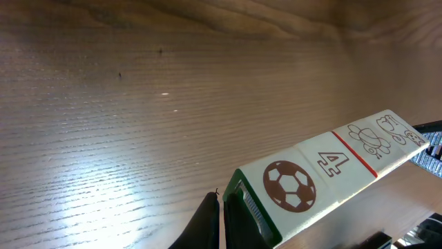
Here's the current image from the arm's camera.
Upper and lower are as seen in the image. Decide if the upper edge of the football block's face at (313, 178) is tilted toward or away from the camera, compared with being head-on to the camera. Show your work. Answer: Normal (right, down, forward): [0.22, -0.67, -0.71]
Result: Away.
